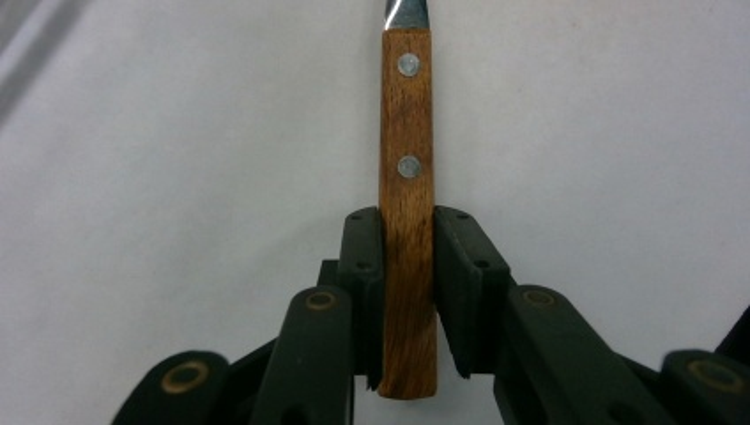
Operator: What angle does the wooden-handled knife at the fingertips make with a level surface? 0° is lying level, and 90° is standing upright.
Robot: 0°
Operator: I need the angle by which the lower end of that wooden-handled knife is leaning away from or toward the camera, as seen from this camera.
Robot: Toward the camera by 5°
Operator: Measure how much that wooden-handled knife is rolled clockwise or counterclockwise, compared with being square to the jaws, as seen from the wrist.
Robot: Counterclockwise by 1°
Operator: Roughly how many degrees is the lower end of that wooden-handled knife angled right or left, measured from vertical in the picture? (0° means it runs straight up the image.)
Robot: Right by 1°
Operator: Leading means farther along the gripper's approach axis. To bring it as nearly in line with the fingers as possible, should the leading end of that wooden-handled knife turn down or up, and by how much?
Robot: Turn it down by 70°
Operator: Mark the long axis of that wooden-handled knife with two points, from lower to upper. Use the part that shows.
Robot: x=410, y=399 and x=405, y=0
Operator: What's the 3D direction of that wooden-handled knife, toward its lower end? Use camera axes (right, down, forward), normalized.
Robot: [0.01, 1.00, -0.05]
